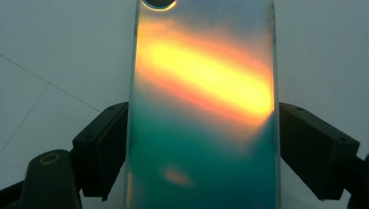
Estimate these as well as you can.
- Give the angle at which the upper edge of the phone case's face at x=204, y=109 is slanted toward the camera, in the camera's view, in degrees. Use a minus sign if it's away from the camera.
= -5
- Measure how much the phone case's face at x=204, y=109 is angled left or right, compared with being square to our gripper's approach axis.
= 1 degree right.
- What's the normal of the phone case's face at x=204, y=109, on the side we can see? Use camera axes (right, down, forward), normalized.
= (0.02, -0.12, -0.99)
